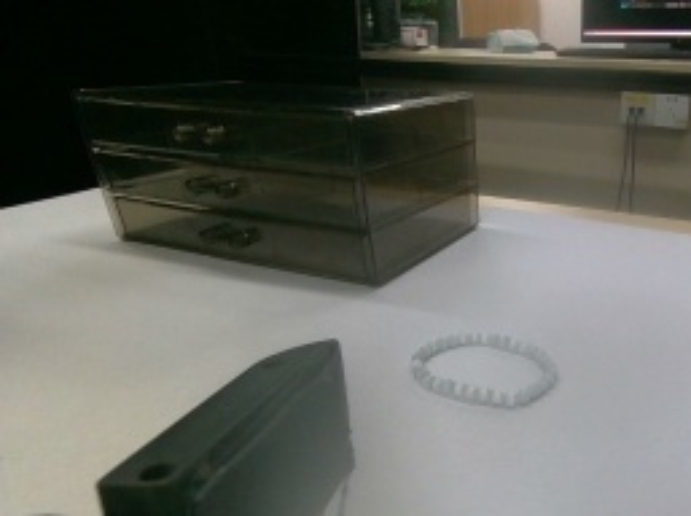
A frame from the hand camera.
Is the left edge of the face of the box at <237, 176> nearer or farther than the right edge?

farther

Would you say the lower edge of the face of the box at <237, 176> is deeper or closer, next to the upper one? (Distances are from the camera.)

deeper

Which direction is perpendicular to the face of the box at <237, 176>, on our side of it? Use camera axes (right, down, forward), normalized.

[-0.64, 0.32, -0.69]

